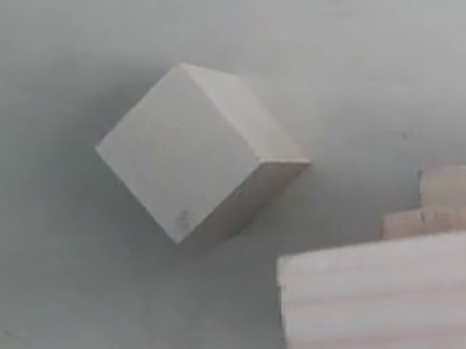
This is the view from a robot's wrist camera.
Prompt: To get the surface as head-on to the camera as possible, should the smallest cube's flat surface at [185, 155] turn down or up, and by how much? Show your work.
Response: Normal (right, down, forward): (-0.44, -0.02, -0.90)
Result: turn it down by 3 degrees

